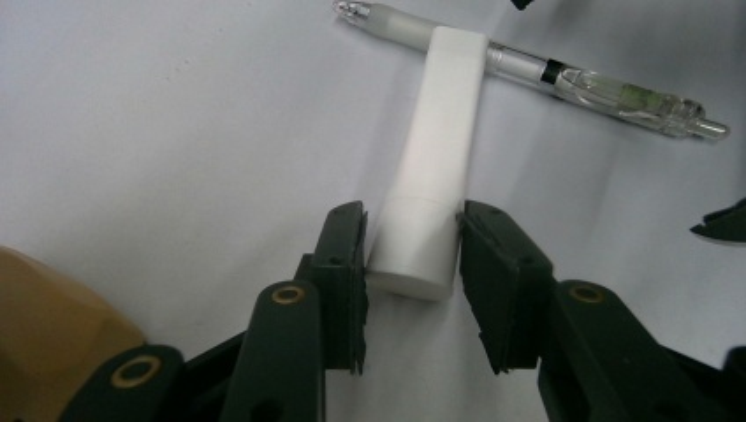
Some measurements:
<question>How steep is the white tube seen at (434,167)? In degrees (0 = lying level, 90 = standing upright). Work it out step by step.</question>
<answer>Ends: upper (463,29); lower (406,294)
Axis, lower to upper (right, down, forward): [0.24, -0.89, 0.39]
Up: [0.02, -0.36, -0.93]
Result: 2 degrees</answer>
